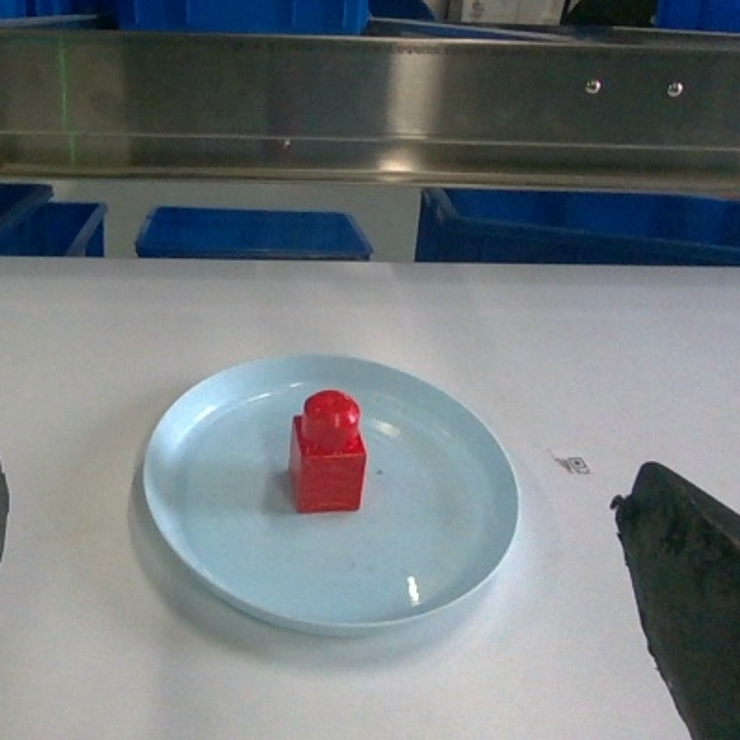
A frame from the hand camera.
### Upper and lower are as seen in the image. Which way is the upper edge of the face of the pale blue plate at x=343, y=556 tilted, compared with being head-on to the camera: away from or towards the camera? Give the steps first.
Normal (right, down, forward): x=0.09, y=-0.80, z=-0.59
Result: away from the camera

